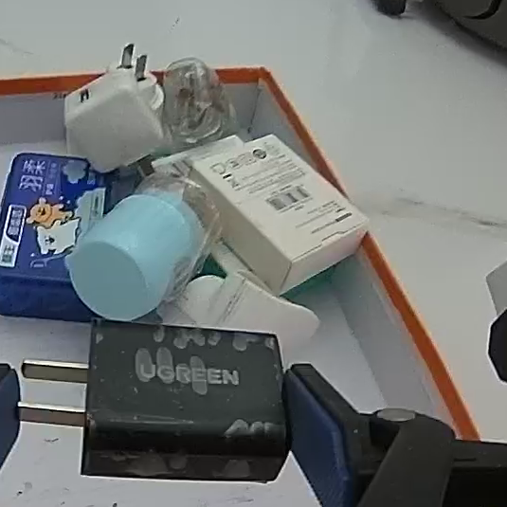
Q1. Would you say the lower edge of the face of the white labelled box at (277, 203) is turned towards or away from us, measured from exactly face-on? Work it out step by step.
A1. Normal (right, down, forward): (0.24, -0.67, -0.71)
Result: towards us

